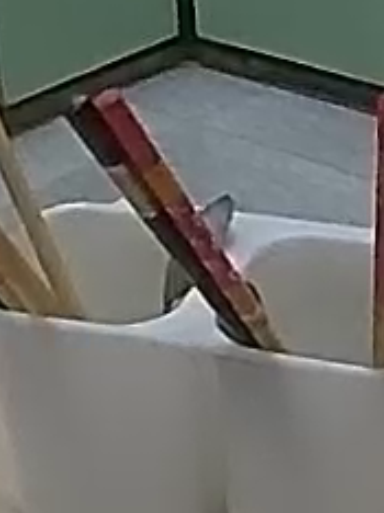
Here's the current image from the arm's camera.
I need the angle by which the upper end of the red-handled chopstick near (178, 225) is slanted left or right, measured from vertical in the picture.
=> 36° left
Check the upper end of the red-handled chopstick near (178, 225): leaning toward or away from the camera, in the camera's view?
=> Toward
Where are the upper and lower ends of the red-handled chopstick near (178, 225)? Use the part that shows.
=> (83, 95) and (272, 356)
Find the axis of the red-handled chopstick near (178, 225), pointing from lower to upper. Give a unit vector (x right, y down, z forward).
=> [-0.44, -0.60, -0.67]
